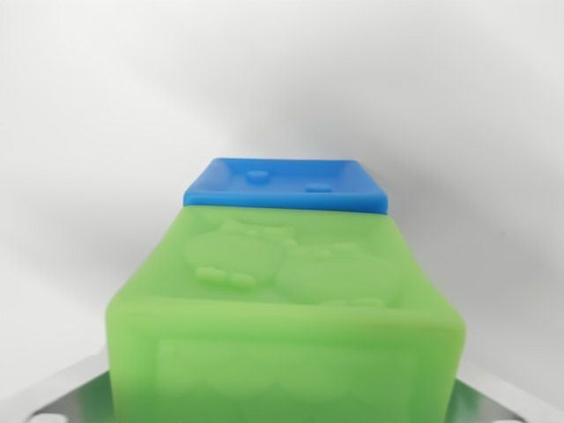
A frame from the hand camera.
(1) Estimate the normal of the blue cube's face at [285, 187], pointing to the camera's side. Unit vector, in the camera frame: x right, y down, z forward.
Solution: (0.03, -0.96, -0.28)
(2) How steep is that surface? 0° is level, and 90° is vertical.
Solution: 90 deg
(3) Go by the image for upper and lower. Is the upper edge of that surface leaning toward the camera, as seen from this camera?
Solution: nope
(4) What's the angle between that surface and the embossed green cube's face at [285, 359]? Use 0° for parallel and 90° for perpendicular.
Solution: 84 deg
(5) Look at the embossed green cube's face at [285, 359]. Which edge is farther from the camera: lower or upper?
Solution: lower
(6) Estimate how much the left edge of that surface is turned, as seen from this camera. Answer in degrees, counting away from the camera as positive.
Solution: 0
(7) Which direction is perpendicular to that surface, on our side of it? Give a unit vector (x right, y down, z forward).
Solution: (-0.01, 0.37, -0.93)
